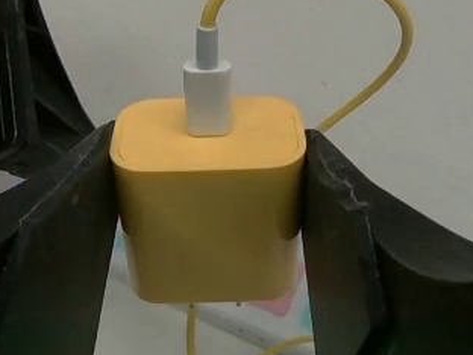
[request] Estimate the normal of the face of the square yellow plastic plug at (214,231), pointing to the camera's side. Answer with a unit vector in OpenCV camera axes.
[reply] x=0.00, y=0.66, z=-0.75
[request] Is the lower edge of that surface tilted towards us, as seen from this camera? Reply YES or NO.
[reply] NO
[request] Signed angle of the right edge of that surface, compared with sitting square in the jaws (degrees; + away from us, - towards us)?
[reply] 0
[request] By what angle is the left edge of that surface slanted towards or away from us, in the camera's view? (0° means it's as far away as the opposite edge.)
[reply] 2 deg away.
